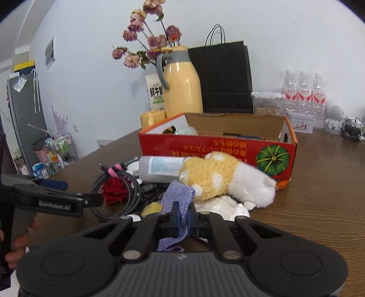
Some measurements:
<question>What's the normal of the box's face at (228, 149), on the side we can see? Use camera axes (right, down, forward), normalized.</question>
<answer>x=-0.46, y=0.41, z=-0.79</answer>
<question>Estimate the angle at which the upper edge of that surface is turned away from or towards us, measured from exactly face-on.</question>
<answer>25° towards us</answer>
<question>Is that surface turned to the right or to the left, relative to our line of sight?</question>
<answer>To the left</answer>
